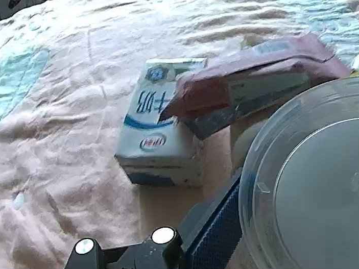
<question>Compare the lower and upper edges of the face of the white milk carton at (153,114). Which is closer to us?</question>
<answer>The lower edge.</answer>
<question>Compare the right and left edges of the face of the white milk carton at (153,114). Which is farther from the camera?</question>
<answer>The left edge.</answer>
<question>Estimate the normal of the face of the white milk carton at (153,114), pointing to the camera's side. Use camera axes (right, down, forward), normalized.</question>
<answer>(-0.25, -0.61, -0.75)</answer>
